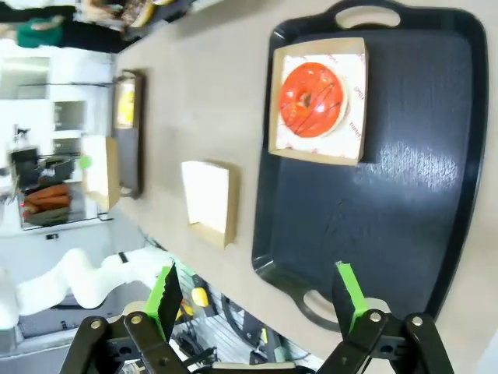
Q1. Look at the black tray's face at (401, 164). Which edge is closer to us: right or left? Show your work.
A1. Normal (right, down, forward): [-0.71, 0.09, -0.70]
Result: The right edge

